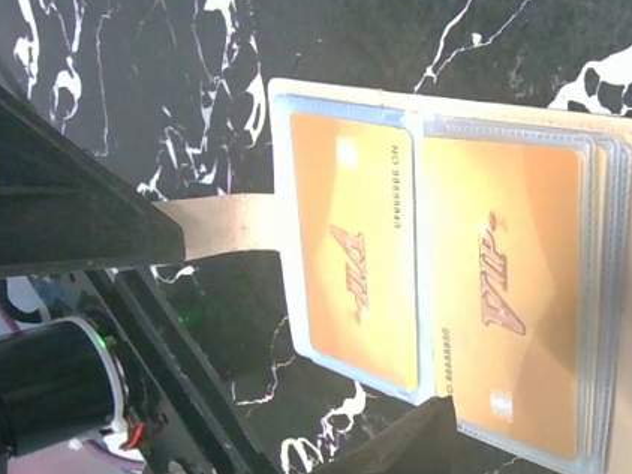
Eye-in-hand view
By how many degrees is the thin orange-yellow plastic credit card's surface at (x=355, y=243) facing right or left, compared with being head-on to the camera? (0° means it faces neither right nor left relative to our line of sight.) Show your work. Normal (right, down, forward): [-0.82, 0.17, -0.54]
Result: Left by 53 deg.
